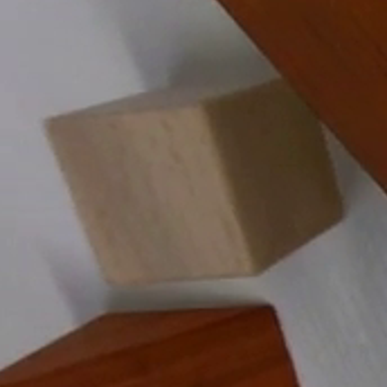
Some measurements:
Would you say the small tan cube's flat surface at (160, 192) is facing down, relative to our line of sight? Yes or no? yes
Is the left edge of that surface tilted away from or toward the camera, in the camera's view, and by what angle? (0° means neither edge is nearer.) 39° away from the camera
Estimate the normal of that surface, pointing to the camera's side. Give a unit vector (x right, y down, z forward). [-0.57, 0.31, -0.76]
